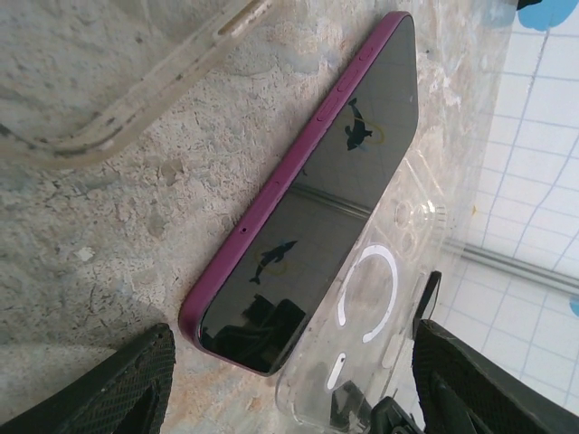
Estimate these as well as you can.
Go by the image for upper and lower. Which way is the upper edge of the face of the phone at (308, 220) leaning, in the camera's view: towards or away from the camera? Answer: Towards the camera.
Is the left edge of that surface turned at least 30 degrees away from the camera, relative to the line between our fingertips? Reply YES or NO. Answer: NO
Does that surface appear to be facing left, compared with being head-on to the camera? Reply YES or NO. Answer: NO
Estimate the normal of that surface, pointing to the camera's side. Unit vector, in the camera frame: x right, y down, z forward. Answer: x=0.80, y=0.32, z=-0.50
